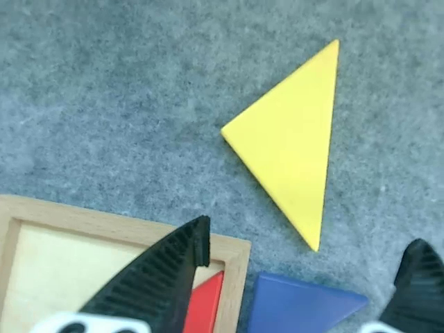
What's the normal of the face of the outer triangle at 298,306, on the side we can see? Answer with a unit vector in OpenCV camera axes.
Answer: (-0.13, -0.11, -0.99)
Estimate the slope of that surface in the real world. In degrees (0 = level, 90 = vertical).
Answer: 1°
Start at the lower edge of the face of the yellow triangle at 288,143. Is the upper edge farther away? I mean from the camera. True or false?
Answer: True
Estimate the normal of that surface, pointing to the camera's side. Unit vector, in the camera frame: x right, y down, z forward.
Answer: (-0.11, -0.10, -0.99)
